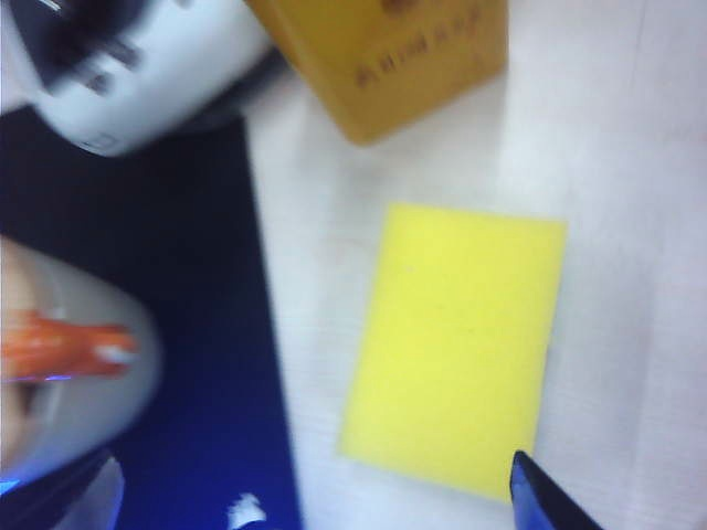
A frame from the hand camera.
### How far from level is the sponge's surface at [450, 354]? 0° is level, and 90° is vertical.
1 deg

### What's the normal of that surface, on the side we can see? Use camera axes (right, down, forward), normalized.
(-0.29, -0.16, -0.94)

